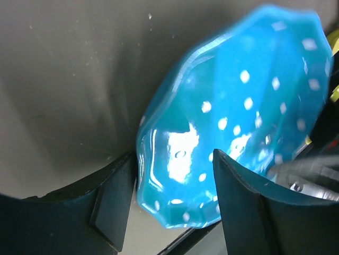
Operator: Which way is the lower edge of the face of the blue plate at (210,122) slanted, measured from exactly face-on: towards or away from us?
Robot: away
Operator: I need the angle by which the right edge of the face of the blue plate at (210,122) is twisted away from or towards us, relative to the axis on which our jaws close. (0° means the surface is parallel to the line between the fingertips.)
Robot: 32 degrees away
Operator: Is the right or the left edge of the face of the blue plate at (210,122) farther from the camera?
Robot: right
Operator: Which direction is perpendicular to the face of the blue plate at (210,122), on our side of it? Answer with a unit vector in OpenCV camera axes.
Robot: [0.51, 0.36, -0.78]
